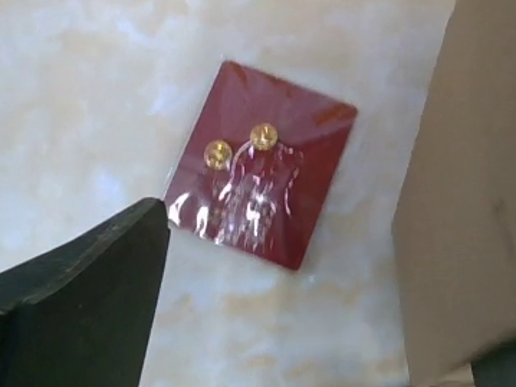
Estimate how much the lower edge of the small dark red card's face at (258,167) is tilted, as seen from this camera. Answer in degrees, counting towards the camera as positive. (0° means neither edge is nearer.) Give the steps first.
Normal (right, down, forward): [-0.06, -0.13, -0.99]
Result: 10
